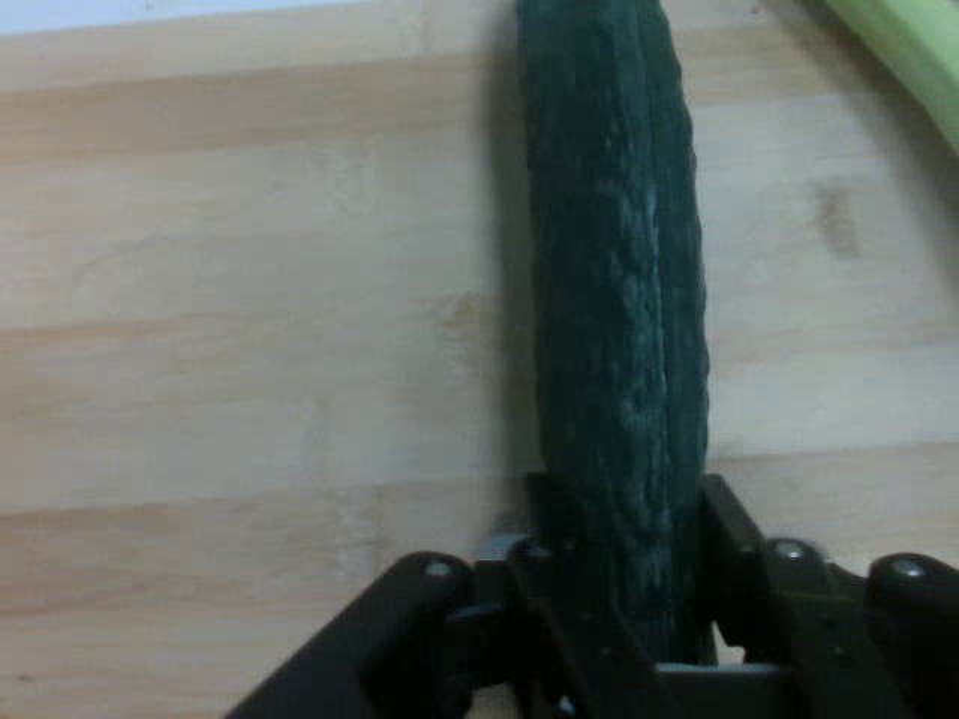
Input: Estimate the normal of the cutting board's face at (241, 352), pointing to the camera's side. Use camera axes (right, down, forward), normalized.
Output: (-0.03, -0.28, -0.96)
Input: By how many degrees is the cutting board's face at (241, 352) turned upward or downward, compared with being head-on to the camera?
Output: up by 17 degrees
